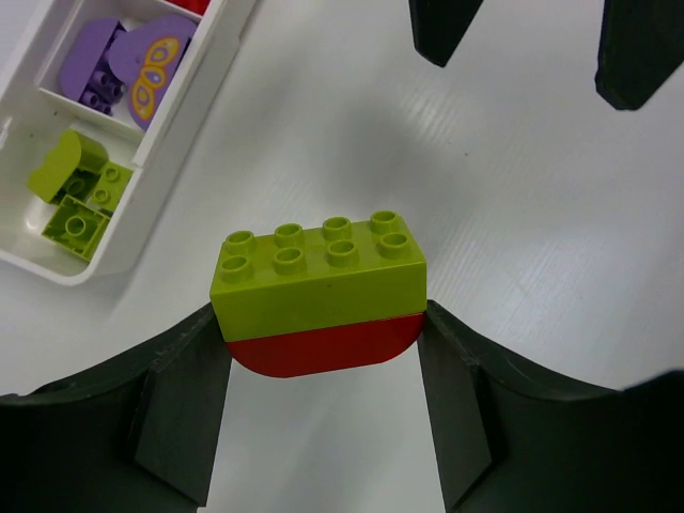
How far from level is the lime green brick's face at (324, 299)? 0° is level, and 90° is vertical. 32 deg
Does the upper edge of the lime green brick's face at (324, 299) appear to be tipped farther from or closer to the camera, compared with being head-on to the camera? Closer to the camera
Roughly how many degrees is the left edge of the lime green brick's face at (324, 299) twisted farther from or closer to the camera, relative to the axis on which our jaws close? 6 deg closer to the camera
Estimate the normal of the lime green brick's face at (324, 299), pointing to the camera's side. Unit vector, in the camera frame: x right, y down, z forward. (0.10, 0.44, -0.89)
